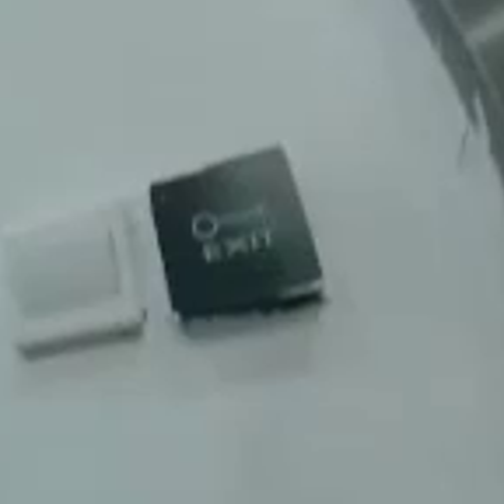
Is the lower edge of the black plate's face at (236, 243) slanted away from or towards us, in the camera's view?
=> towards us
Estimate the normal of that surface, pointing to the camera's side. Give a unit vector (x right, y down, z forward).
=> (-0.06, -0.34, -0.94)
